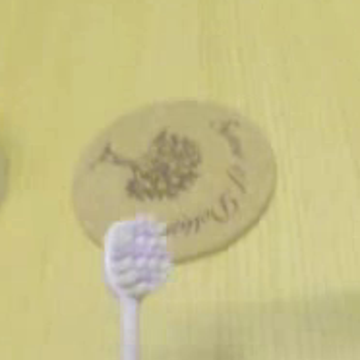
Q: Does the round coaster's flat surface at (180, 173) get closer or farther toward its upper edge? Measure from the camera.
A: Farther.
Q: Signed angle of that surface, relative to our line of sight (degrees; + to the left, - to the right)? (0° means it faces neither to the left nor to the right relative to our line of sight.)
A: 13
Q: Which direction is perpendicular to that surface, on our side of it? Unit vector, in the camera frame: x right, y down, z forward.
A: x=-0.18, y=-0.60, z=-0.78
